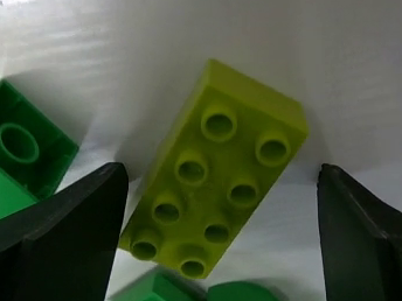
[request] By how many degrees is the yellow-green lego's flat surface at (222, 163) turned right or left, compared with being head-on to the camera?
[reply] Left by 3°.
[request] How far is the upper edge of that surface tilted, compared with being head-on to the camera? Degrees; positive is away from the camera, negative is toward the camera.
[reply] -30
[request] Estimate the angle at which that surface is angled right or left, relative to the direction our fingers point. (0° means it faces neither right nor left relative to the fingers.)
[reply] Left by 1°.
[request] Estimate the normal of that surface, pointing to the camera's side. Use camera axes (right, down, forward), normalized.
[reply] x=-0.08, y=0.47, z=-0.88
